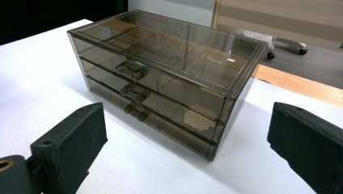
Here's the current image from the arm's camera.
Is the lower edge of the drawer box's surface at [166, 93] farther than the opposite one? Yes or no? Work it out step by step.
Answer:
Normal (right, down, forward): (-0.56, 0.53, -0.63)
Result: yes
